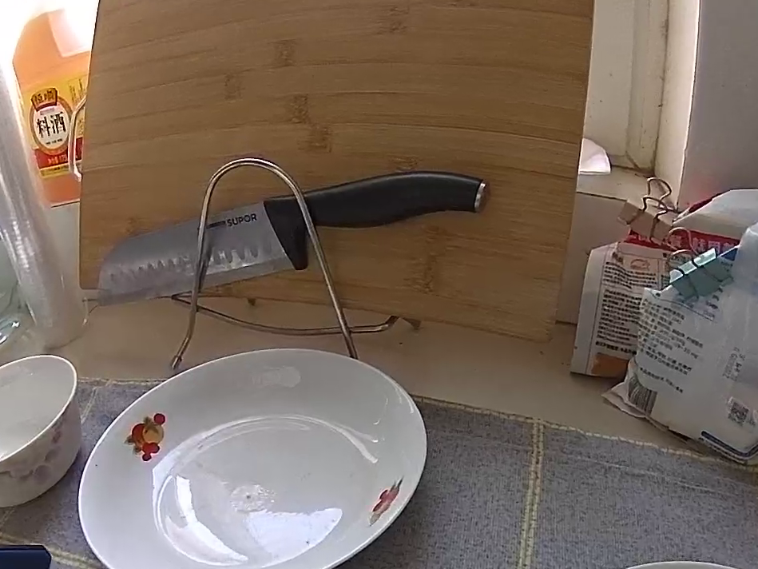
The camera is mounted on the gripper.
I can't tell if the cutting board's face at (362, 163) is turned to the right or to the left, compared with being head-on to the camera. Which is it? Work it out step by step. Normal (right, down, forward): [-0.35, 0.06, -0.94]
Result: To the left
